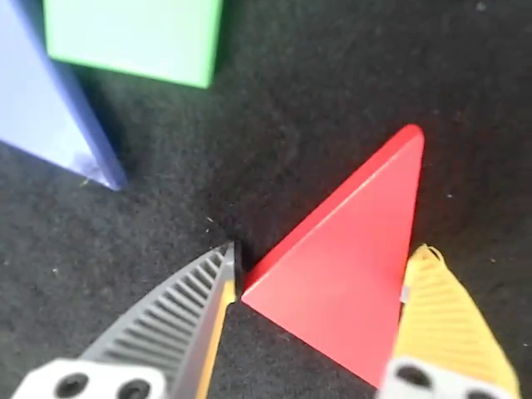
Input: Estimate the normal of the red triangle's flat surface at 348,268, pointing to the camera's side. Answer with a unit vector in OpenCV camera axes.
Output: (0.06, 0.46, -0.89)
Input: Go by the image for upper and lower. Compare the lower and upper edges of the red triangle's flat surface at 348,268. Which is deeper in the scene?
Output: Lower.
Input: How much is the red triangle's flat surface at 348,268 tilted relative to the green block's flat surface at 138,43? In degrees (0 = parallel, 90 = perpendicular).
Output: 3 degrees.
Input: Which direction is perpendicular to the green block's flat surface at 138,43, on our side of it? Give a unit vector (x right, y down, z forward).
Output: (0.01, 0.47, -0.88)
